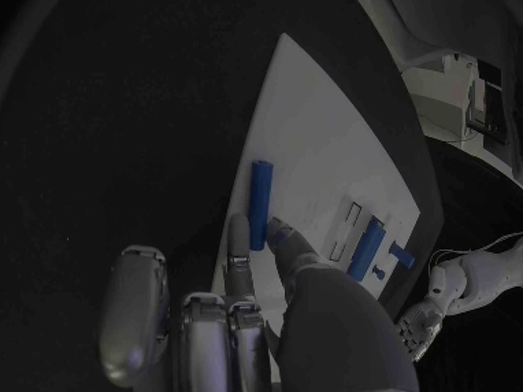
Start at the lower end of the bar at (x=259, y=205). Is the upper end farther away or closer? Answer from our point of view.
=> Closer
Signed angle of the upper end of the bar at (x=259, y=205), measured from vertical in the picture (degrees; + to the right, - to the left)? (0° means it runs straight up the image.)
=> 4
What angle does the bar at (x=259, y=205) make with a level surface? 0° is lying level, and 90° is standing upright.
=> 6 degrees
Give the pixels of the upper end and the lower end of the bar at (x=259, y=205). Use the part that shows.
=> (x=262, y=160) and (x=256, y=250)
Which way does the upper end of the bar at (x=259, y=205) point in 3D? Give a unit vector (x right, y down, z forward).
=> x=0.08, y=-0.98, z=-0.17
